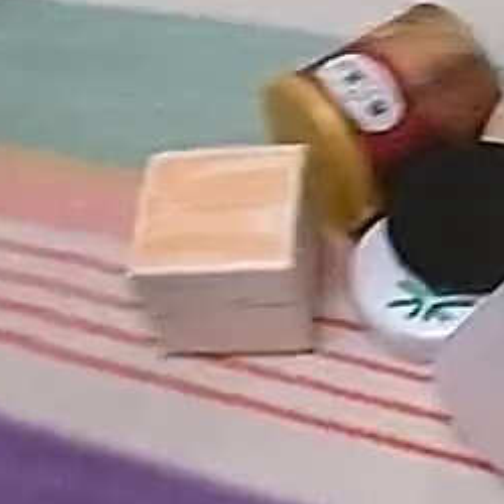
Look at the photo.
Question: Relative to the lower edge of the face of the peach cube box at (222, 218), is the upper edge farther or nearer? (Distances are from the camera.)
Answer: Farther.

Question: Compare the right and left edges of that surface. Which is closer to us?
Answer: The right edge.

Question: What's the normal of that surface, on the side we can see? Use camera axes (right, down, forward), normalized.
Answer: [-0.19, -0.58, -0.79]

